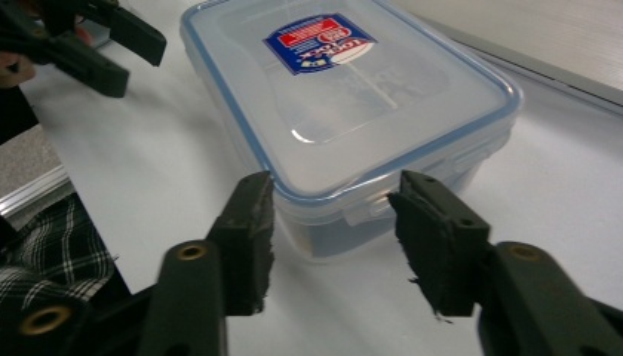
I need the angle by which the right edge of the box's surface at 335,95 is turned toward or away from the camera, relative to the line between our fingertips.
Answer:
toward by 6°
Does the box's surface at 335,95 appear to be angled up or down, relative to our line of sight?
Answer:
up
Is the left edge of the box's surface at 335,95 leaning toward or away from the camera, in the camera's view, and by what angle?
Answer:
away by 3°
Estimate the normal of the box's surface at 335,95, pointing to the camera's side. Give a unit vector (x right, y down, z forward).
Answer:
(-0.08, -0.57, -0.82)
